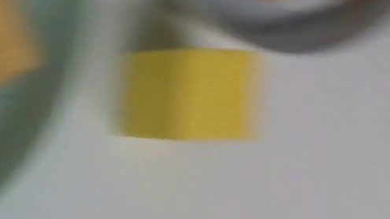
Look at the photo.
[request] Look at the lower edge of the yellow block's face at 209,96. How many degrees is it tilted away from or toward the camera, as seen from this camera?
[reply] Away from the camera by 4°.
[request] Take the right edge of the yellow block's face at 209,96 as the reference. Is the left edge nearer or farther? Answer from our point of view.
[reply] Nearer.
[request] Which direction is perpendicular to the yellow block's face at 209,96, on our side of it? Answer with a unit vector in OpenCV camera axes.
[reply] (0.67, 0.06, -0.74)
